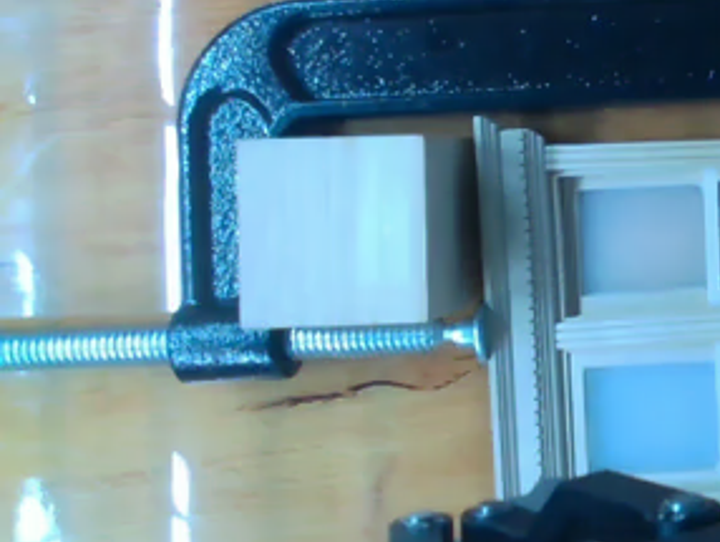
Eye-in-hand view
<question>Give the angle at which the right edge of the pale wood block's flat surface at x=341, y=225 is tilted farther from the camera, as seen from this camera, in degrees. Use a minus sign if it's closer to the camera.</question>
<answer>-22</answer>
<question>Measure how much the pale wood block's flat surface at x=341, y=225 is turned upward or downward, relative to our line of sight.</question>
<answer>4 deg down.</answer>
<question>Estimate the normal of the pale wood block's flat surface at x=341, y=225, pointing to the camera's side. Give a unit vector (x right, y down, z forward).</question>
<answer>x=-0.35, y=0.09, z=-0.93</answer>
